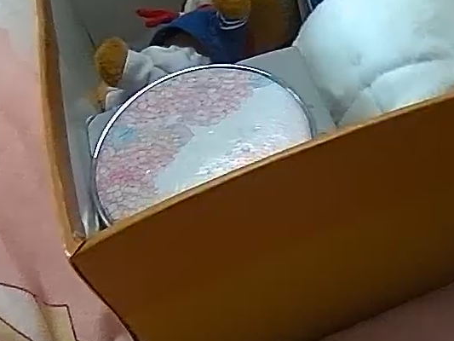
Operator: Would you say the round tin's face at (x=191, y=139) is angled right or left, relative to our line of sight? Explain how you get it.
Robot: Normal (right, down, forward): x=-0.15, y=-0.55, z=-0.82
Result: Left
